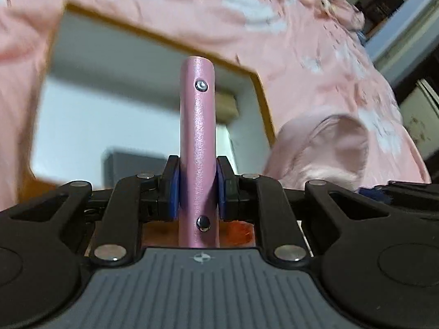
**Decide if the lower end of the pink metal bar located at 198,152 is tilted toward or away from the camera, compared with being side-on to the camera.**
Toward.

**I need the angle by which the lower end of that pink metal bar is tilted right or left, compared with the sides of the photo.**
0°.

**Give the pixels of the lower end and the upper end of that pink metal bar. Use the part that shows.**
197,248 and 198,56

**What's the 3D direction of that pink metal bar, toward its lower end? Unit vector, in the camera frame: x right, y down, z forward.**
[0.02, 0.98, -0.21]

